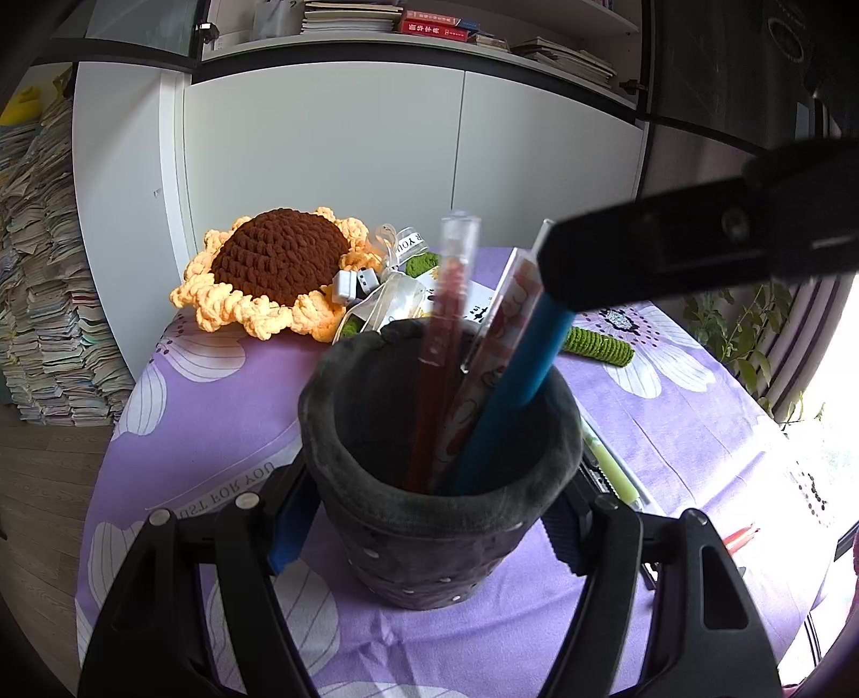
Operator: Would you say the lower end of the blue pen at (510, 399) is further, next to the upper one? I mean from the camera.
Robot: Yes.
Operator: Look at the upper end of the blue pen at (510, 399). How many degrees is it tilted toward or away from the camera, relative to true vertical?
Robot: Away by 16°.
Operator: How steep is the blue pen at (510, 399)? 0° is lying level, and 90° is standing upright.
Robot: 71°.
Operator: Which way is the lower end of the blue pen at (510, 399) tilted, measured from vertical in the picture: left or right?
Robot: Left.
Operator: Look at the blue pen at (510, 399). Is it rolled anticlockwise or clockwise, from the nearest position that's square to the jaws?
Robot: Clockwise.
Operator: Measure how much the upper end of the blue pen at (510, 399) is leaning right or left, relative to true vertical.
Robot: Right by 10°.
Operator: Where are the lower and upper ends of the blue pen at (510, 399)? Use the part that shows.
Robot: (453, 494) and (560, 300)
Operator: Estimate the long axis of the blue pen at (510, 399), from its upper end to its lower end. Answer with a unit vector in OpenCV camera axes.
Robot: [-0.34, 0.86, 0.39]
